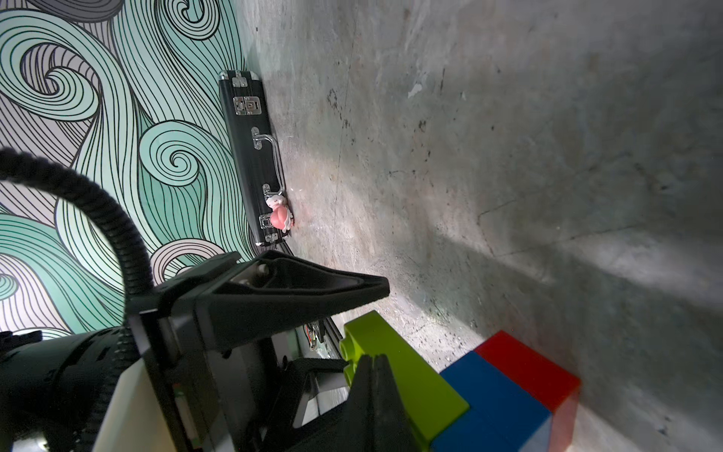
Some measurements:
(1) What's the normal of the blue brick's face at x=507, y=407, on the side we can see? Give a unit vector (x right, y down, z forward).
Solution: (0.01, -0.90, -0.43)
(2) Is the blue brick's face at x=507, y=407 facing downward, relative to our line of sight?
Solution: no
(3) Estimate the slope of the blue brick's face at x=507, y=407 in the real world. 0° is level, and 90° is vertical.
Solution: 90°
